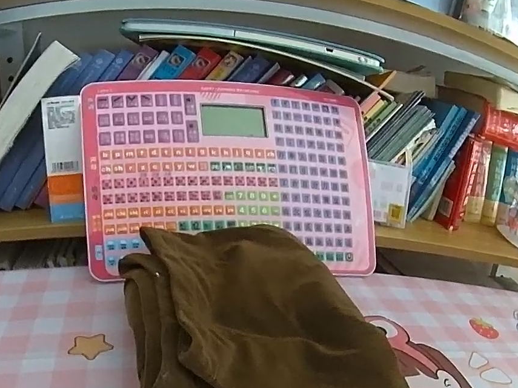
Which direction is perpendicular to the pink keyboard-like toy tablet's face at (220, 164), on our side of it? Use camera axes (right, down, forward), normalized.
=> [0.31, -0.19, -0.93]
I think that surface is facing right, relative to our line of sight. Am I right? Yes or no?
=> yes
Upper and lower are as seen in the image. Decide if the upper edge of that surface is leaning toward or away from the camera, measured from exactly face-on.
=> away
